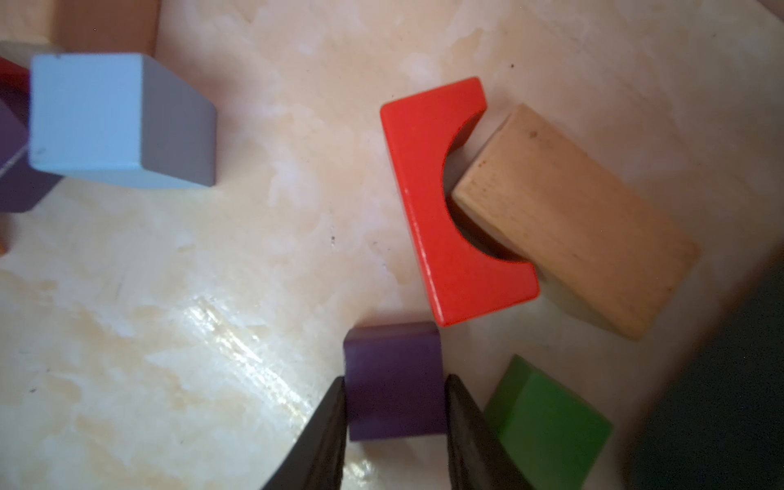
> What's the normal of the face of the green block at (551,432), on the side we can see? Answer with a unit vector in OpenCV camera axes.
(-0.04, -0.06, -1.00)
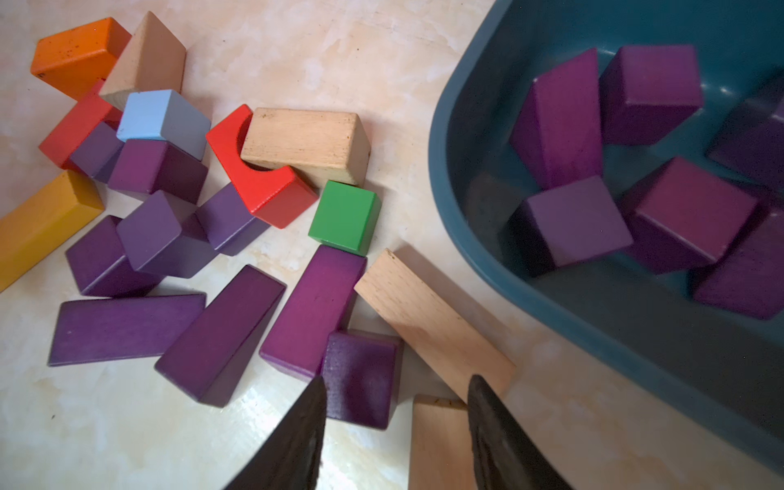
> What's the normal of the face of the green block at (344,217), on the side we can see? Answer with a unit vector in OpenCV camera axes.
(-0.16, -0.22, -0.96)
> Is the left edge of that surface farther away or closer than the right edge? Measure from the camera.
Farther away
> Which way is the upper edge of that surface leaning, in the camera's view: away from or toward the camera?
Away
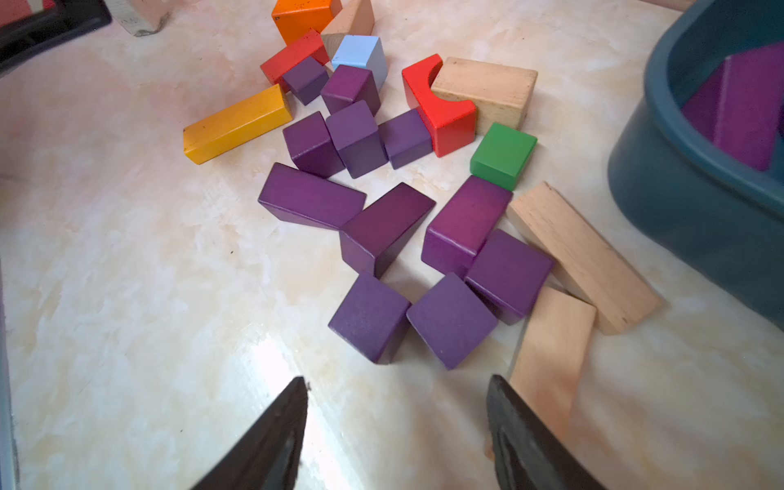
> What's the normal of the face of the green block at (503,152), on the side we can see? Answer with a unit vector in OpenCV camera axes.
(-0.21, -0.36, -0.91)
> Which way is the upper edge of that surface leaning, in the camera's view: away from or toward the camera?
Away
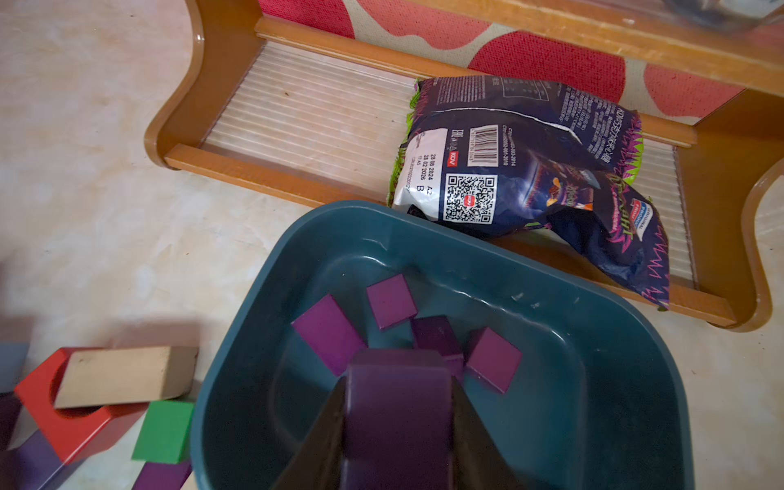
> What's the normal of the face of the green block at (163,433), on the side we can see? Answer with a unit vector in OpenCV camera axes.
(0.07, -0.33, -0.94)
